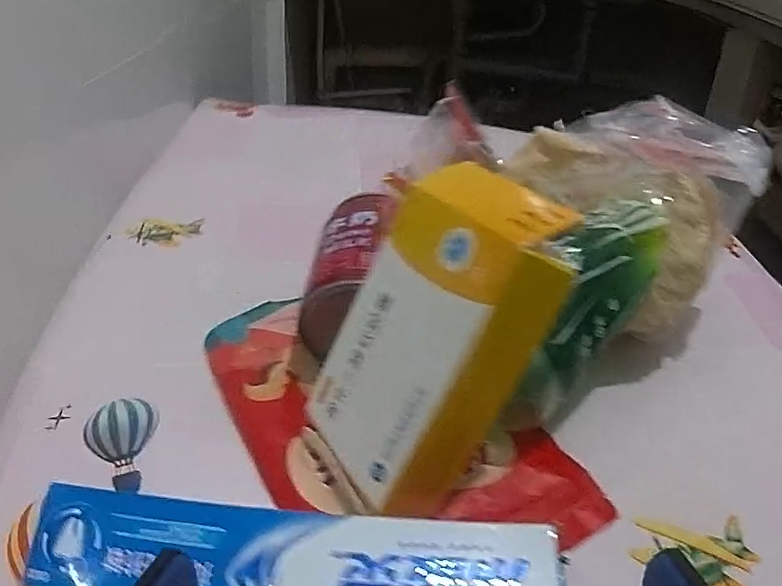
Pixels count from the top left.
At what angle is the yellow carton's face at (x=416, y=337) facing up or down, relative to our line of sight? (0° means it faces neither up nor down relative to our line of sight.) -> 11° up.
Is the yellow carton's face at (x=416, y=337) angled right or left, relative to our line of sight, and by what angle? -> 46° left.
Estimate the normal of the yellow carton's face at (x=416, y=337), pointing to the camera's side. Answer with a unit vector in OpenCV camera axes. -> (-0.74, -0.19, -0.65)
